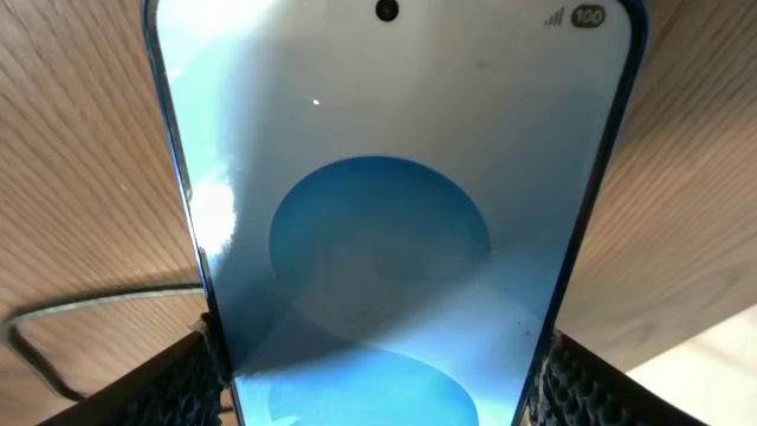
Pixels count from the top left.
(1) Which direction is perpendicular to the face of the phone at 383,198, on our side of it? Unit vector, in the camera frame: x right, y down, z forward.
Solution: x=-0.09, y=0.46, z=-0.88
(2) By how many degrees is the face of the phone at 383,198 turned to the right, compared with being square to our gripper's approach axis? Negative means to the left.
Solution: -5
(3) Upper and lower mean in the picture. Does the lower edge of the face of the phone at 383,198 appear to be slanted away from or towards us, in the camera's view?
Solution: away
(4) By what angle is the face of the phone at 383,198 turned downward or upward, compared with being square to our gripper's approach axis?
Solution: 2 deg down
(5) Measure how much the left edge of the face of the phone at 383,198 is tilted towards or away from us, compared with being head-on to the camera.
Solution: 5 deg away
